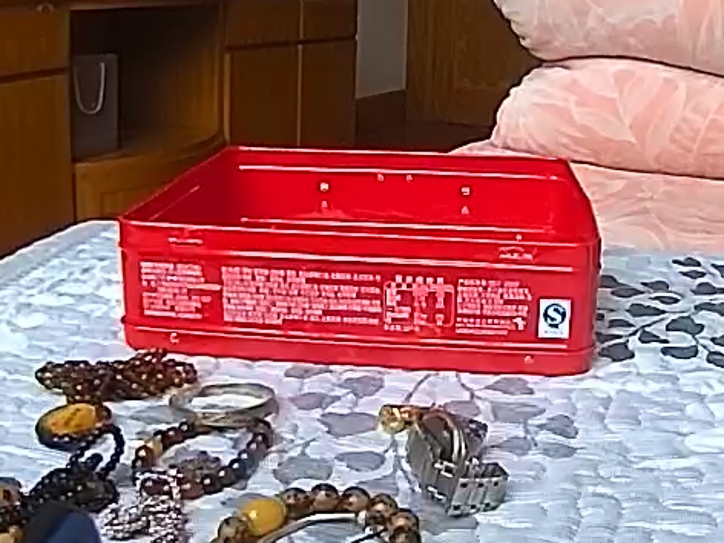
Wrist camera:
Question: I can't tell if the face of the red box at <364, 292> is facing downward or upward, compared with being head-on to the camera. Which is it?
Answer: Down.

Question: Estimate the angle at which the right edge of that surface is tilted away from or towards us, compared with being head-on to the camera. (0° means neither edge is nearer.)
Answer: 8 degrees towards.

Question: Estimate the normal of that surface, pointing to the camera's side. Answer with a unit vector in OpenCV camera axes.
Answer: x=-0.13, y=0.29, z=-0.95

